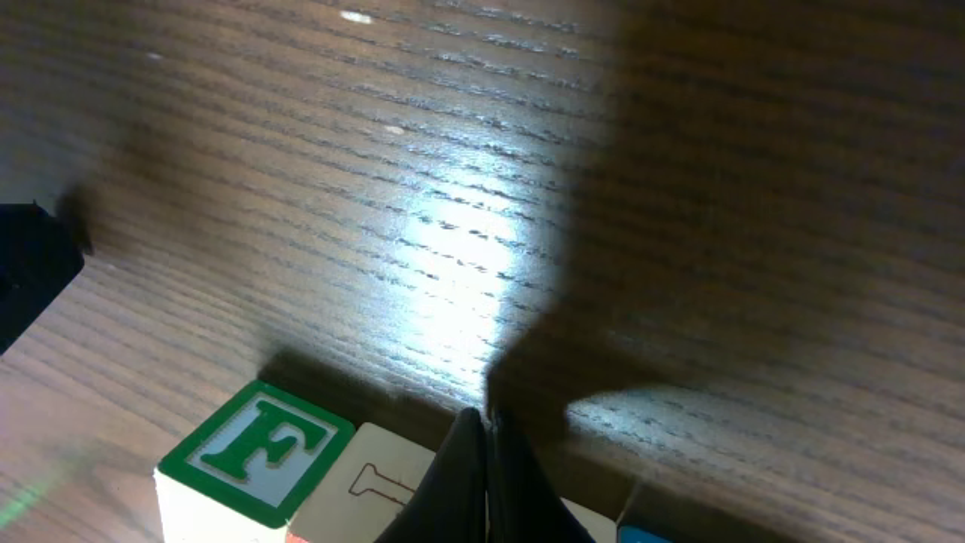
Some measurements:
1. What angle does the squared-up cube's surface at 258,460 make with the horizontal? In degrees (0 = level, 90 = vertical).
87°
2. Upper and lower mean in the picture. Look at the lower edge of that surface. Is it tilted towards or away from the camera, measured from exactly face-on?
Towards the camera
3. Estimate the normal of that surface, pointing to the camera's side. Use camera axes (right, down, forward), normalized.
[0.20, -0.83, -0.53]
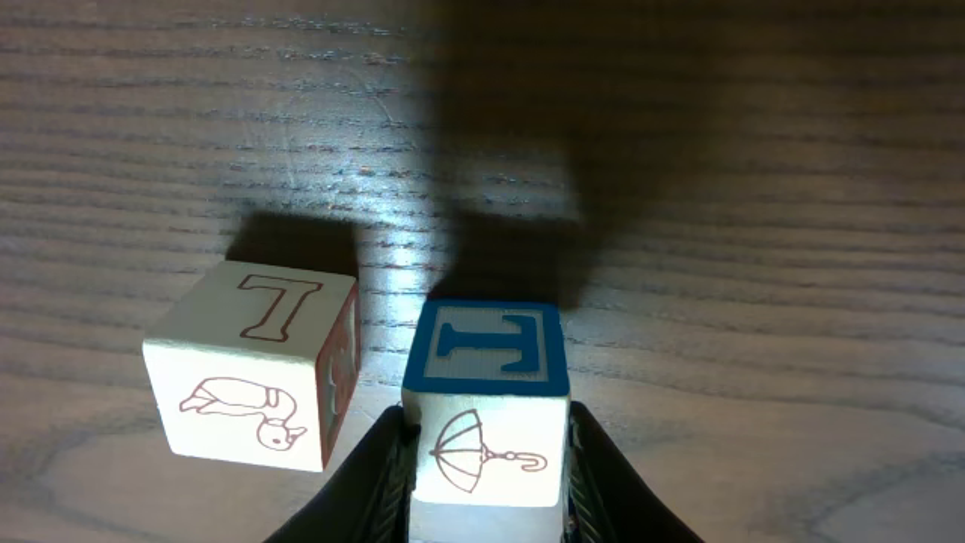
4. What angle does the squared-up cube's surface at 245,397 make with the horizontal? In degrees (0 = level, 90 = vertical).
7°
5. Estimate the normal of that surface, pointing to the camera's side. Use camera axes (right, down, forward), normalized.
[0.00, 0.39, -0.92]
